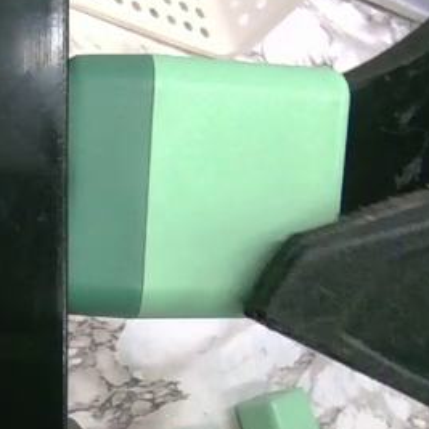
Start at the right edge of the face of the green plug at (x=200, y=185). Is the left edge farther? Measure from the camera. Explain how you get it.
Normal (right, down, forward): x=0.38, y=-0.03, z=-0.92
Result: Nope
